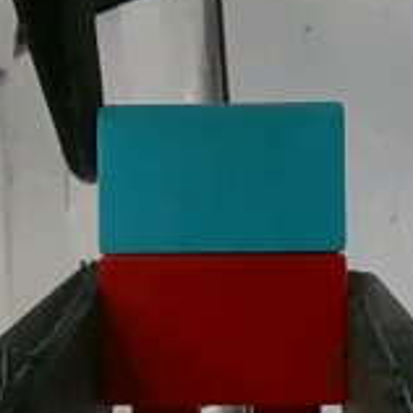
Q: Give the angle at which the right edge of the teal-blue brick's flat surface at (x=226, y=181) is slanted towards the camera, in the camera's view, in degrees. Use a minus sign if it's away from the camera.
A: 2
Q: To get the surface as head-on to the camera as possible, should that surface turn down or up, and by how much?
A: turn it down by 3°
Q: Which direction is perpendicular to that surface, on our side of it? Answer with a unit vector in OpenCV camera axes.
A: (-0.06, -0.03, -1.00)
